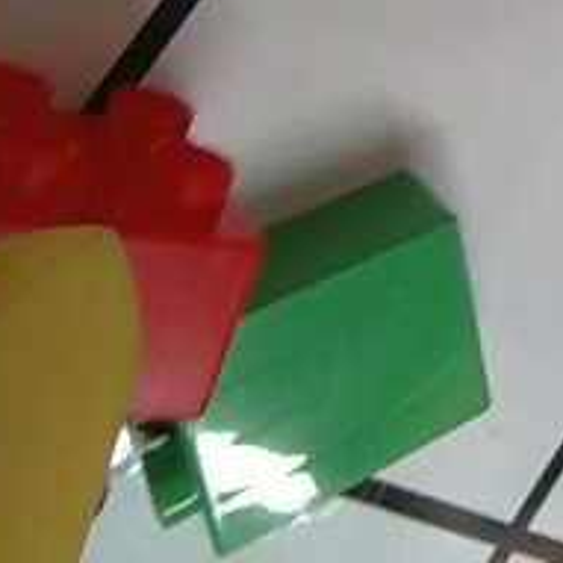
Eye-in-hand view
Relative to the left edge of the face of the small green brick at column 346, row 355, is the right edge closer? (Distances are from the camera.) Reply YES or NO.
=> NO
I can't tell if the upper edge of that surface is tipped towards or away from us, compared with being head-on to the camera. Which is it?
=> Towards us.
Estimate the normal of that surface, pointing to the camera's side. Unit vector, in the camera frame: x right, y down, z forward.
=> [0.35, 0.45, -0.82]
